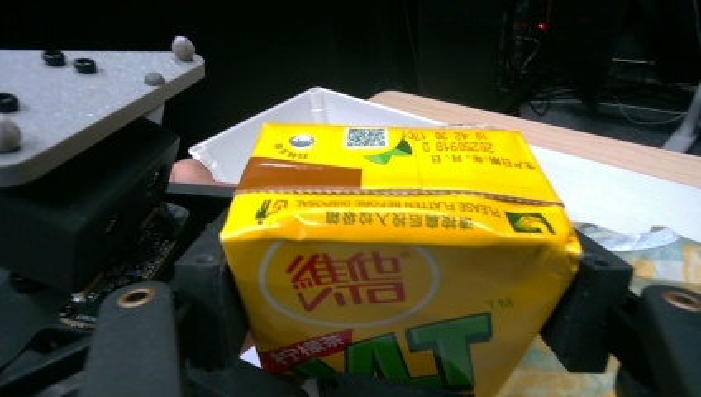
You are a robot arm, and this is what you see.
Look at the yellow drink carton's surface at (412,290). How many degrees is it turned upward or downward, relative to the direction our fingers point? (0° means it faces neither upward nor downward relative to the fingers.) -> 15 degrees down.
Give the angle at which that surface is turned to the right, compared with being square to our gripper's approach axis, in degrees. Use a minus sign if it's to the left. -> -1
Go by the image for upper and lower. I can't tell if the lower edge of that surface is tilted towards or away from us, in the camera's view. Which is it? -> Away.
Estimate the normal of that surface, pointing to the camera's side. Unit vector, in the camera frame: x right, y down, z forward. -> x=-0.02, y=0.55, z=-0.83
